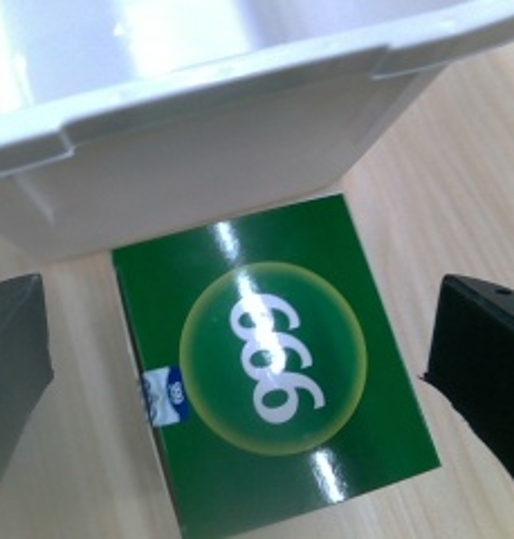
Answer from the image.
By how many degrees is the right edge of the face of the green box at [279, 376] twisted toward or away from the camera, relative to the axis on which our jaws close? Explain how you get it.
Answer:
Normal (right, down, forward): (0.16, -0.23, -0.96)
Line between the fingertips: (0.99, 0.01, 0.13)
Result: 2° away from the camera.
